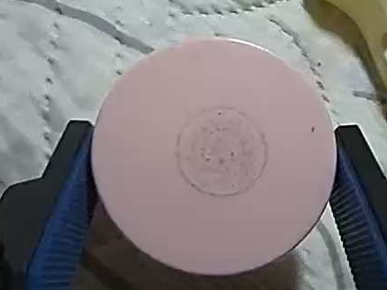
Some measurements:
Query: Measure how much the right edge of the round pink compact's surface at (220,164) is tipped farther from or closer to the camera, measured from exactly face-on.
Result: 6° farther from the camera
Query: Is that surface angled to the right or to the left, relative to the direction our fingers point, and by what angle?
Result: 4° to the right
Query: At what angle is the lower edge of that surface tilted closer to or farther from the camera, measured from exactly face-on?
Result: 7° closer to the camera
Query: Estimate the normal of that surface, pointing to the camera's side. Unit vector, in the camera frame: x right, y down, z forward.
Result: x=0.05, y=-0.16, z=-0.99
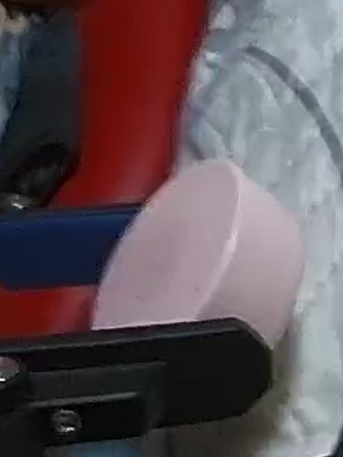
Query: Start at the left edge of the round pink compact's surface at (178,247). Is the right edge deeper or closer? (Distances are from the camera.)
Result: Closer
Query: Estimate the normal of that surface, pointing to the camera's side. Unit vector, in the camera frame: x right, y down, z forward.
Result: x=-0.76, y=-0.49, z=-0.43
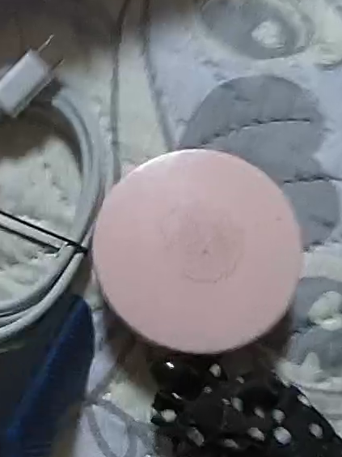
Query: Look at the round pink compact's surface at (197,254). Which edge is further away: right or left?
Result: The right edge
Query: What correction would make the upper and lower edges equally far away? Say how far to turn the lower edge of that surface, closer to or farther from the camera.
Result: Turn it 14° farther from the camera
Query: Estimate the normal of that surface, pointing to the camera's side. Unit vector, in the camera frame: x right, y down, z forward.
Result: x=0.12, y=-0.28, z=-0.95
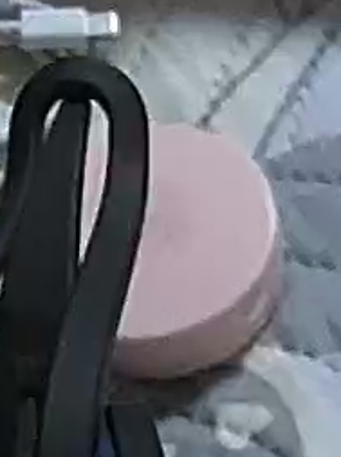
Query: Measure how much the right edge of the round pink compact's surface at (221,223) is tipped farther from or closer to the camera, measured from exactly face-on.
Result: 5° closer to the camera
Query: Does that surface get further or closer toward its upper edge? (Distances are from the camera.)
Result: Further
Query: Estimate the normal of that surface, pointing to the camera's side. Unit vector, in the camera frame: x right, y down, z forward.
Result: x=-0.11, y=-0.54, z=-0.84
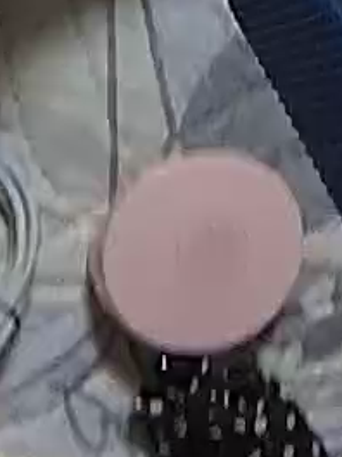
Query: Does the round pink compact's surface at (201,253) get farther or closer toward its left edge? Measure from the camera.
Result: Closer
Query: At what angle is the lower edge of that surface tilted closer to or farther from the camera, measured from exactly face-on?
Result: 0°
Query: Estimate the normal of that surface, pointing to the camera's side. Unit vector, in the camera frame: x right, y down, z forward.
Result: x=0.29, y=-0.02, z=-0.96
